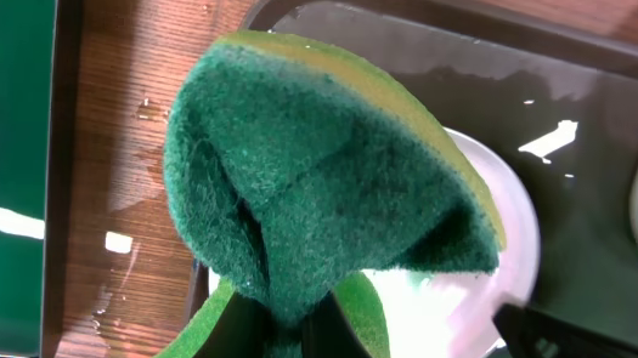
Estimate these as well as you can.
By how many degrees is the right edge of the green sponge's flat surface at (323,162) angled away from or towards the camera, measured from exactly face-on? away by 7°
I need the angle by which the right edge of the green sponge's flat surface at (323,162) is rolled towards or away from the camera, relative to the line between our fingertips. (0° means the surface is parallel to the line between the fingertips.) away by 1°
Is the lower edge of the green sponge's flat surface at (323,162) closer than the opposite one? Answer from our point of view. nope
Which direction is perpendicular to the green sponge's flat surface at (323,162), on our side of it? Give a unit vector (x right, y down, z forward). (0.10, 0.34, -0.93)
